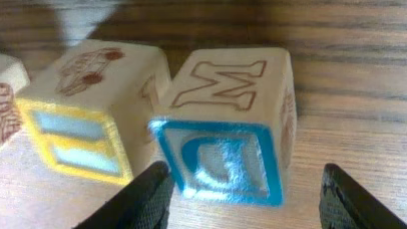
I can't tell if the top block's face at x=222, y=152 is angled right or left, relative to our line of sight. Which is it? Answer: Left.
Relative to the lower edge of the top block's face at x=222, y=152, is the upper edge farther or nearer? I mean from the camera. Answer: Nearer.
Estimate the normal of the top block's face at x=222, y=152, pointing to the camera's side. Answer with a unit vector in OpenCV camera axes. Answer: x=-0.29, y=0.63, z=-0.72
